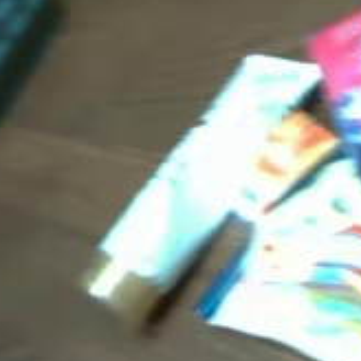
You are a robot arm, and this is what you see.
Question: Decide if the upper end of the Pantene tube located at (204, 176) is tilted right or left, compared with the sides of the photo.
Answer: right

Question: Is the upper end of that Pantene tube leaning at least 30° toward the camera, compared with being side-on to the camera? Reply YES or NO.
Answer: NO

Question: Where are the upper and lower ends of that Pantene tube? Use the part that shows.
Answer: (294, 51) and (108, 309)

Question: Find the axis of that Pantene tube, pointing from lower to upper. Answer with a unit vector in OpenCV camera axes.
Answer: (0.58, -0.78, 0.24)

